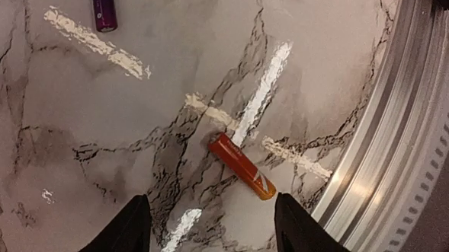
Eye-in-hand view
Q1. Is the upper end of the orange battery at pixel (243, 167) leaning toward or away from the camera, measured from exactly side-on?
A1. toward

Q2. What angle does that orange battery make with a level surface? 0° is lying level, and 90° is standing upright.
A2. 0°

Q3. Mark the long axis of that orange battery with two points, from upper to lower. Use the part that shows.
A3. (214, 138) and (272, 196)

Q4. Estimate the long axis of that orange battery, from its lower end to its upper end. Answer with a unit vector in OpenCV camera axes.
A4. (-0.65, -0.71, -0.27)

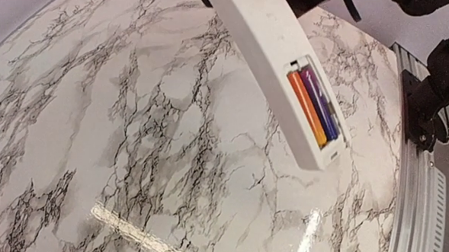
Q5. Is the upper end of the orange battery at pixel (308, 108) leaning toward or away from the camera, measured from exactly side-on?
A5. toward

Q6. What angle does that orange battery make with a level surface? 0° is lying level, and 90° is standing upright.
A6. 28°

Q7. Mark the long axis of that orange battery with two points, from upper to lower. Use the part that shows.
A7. (291, 73) and (324, 145)

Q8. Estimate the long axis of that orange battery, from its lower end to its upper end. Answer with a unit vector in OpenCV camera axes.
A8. (-0.47, -0.88, -0.09)

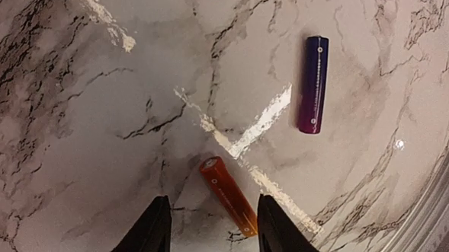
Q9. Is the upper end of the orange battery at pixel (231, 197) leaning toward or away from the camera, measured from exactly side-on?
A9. toward

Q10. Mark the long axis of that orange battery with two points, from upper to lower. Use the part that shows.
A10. (207, 159) and (256, 235)

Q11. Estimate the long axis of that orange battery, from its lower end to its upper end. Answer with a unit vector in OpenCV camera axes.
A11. (-0.46, -0.83, -0.33)

